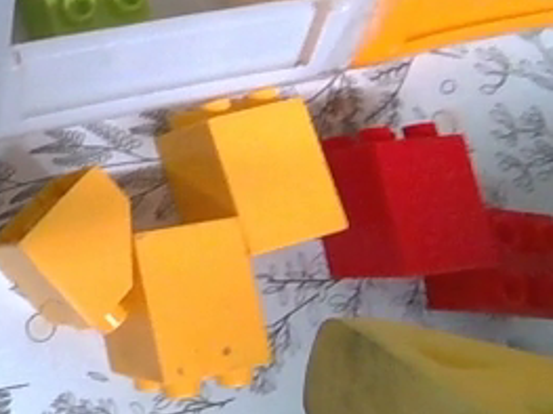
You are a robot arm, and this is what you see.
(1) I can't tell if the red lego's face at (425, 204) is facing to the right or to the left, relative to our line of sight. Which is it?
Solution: To the right
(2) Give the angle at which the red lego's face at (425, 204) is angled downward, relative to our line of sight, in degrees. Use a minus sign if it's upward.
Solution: -9
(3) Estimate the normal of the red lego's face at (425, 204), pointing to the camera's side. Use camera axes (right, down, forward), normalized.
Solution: x=0.56, y=-0.11, z=-0.82
